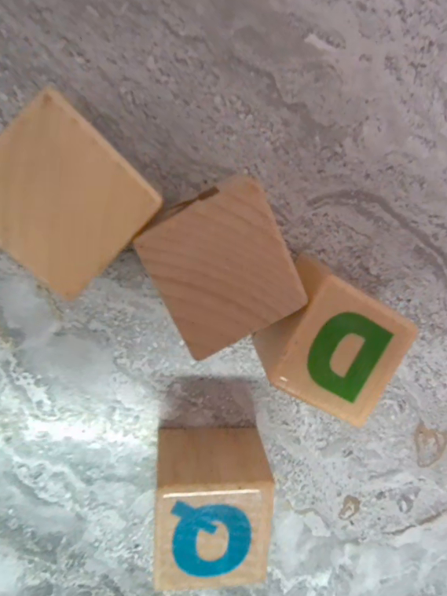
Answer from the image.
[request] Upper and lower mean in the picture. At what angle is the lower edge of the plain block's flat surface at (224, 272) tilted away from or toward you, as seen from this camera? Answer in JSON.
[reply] {"direction": "away", "degrees": 12}
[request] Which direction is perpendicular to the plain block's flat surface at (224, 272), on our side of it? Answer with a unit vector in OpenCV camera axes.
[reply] x=0.10, y=0.26, z=-0.96
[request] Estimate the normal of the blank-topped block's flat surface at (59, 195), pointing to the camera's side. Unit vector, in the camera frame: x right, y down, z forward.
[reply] x=0.10, y=0.26, z=-0.96
